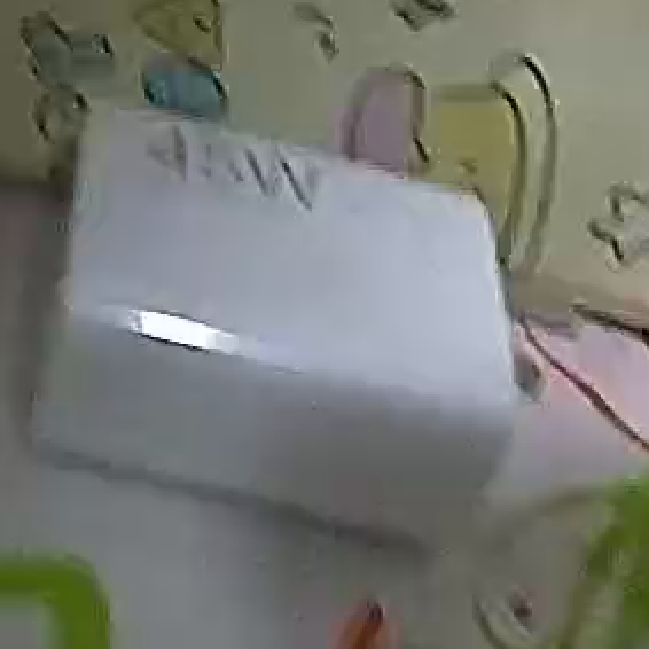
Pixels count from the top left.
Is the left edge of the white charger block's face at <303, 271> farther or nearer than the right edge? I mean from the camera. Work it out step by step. Normal (right, down, forward): (0.32, -0.67, -0.67)
Result: nearer
